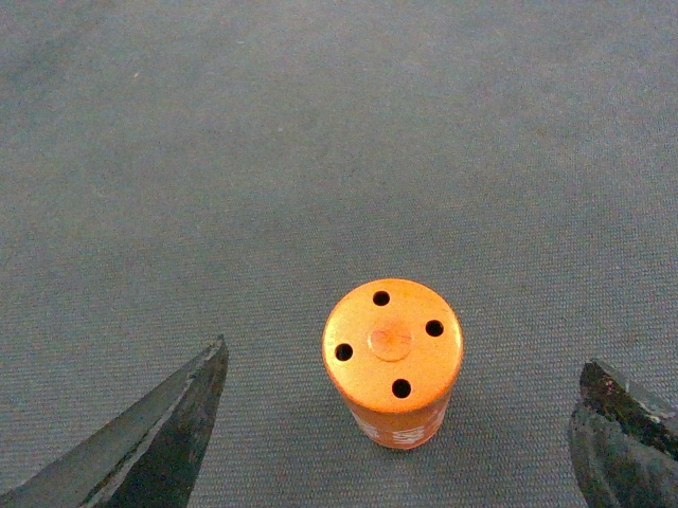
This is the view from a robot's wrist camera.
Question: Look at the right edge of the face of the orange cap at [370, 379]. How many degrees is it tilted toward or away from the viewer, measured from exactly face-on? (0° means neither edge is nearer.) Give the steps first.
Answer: Normal (right, down, forward): [-0.12, -0.57, -0.82]
Result: 3° toward the viewer

